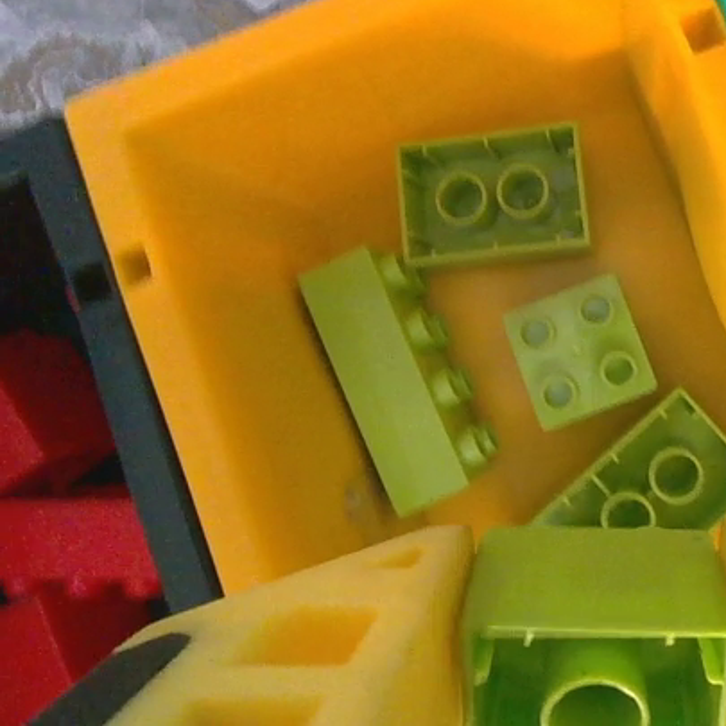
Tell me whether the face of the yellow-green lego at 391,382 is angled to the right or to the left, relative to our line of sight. left
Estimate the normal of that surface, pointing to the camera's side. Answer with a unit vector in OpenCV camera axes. [-0.36, 0.05, -0.93]
